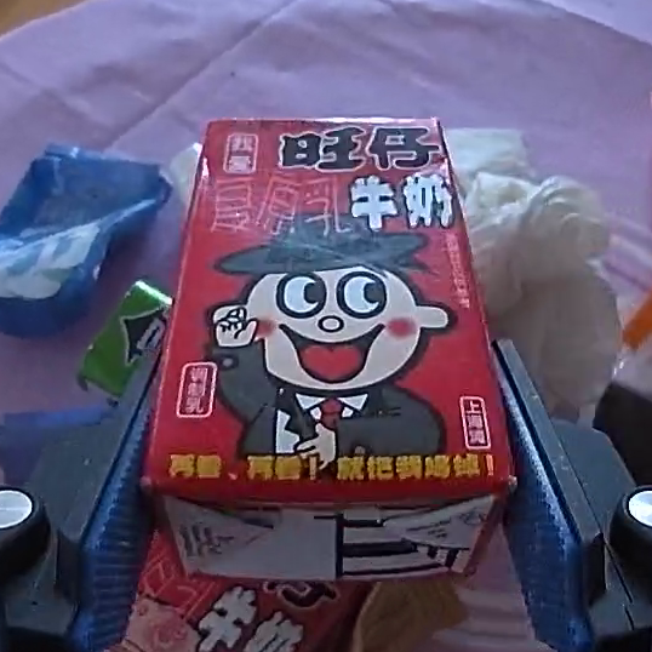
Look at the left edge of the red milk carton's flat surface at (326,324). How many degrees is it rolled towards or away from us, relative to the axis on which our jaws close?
1° away
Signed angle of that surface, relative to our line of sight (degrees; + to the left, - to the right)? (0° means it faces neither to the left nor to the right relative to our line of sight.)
0
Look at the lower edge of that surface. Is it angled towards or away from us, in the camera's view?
Towards
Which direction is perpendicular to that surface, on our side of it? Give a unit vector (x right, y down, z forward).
(0.00, -0.61, -0.80)
